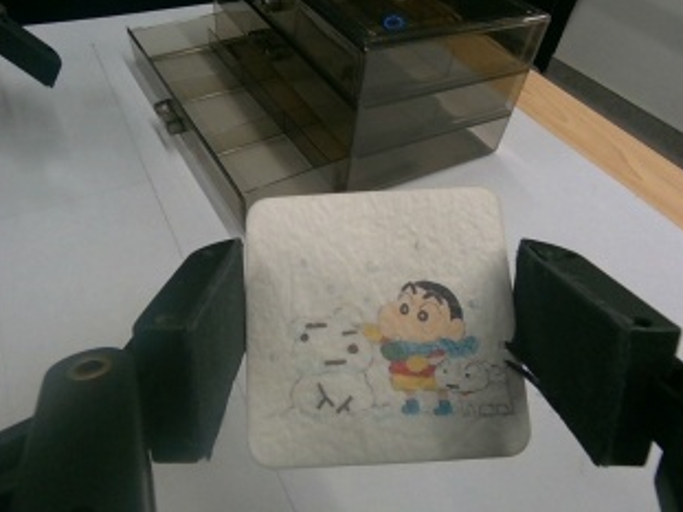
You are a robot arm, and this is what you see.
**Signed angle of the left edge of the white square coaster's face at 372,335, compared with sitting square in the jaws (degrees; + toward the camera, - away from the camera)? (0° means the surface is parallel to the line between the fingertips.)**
-2

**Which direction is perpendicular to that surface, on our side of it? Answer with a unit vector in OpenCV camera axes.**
x=-0.01, y=-0.19, z=-0.98

